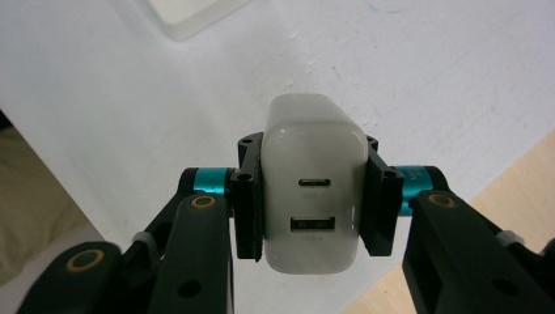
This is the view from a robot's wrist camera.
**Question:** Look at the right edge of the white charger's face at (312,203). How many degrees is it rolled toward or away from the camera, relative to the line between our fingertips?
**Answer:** 1° away

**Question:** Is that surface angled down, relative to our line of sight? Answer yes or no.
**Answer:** yes

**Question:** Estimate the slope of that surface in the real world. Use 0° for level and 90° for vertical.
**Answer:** 18°

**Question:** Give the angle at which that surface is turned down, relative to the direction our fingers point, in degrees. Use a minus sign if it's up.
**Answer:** -3

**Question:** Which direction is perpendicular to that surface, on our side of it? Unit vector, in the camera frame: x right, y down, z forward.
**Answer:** x=0.02, y=0.26, z=-0.97

